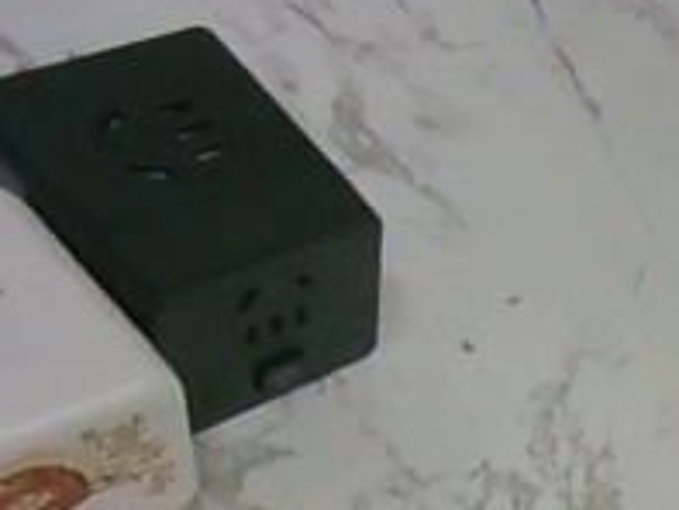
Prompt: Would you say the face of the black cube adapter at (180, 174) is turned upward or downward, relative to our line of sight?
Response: Up

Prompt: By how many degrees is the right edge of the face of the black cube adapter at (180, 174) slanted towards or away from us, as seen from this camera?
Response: 1 deg away

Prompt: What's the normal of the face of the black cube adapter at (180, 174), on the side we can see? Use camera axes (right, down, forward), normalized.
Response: [0.08, -0.62, -0.78]

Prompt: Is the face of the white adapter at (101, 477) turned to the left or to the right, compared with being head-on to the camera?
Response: Right

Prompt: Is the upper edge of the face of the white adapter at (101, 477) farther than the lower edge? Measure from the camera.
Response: Nope

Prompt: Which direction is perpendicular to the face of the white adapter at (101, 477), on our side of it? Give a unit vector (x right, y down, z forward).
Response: [0.53, 0.68, -0.51]

